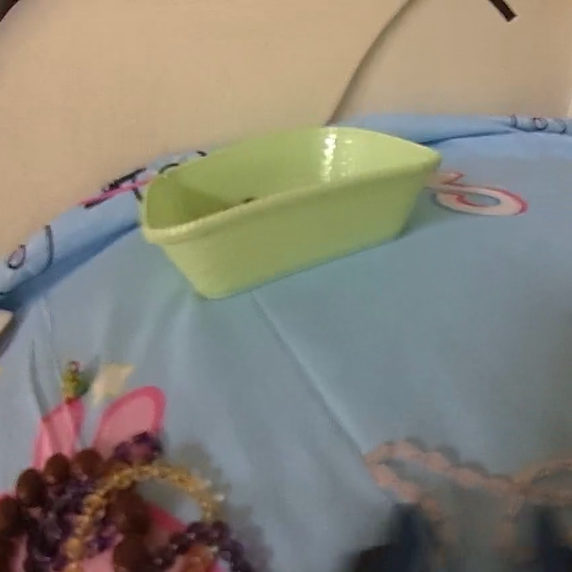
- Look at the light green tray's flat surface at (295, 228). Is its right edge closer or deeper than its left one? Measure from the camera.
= Deeper
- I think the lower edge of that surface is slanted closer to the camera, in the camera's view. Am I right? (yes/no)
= No
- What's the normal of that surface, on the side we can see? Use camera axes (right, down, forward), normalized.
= x=0.36, y=0.64, z=-0.68
